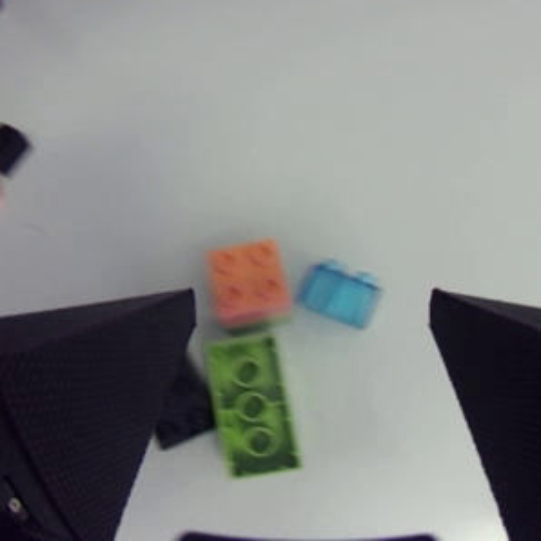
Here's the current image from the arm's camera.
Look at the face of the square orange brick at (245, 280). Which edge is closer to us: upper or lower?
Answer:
lower
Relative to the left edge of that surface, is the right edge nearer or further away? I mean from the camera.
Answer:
nearer
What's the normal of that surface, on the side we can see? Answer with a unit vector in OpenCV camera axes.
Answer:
(-0.12, -0.37, -0.92)
